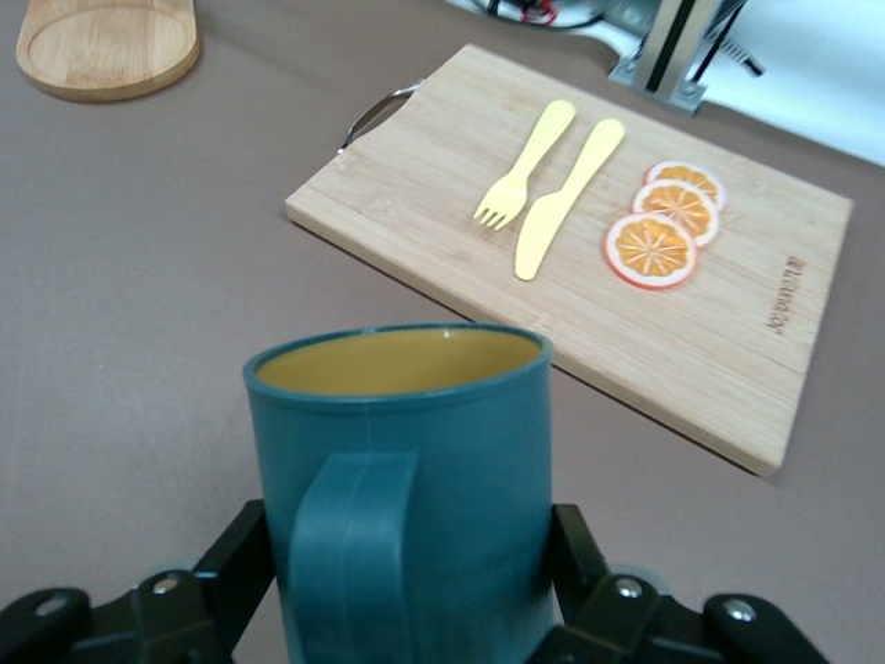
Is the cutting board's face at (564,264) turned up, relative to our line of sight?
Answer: Yes.
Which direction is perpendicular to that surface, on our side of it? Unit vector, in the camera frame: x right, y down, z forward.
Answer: x=0.06, y=-0.53, z=-0.84
